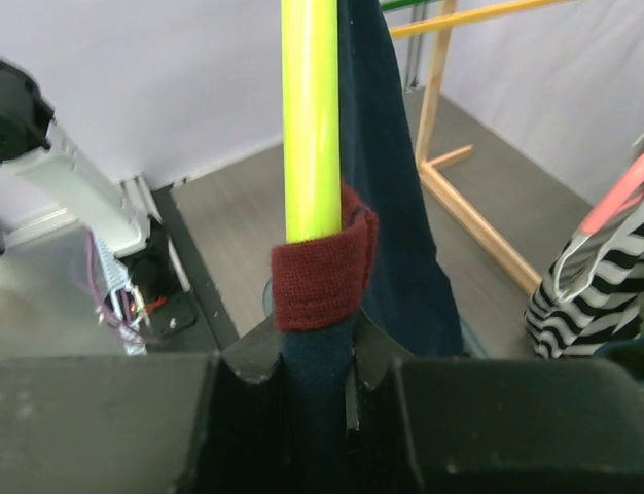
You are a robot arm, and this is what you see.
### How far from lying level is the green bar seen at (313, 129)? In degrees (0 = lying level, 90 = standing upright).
39 degrees.

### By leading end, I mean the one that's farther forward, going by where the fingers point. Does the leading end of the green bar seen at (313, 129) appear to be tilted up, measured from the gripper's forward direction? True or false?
True.

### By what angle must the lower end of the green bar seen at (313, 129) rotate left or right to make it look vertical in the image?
Turn it 1 degree left.

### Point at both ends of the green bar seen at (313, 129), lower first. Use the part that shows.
(314, 242) and (311, 0)

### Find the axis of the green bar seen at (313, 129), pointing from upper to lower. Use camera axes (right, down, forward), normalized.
[0.01, 1.00, 0.05]

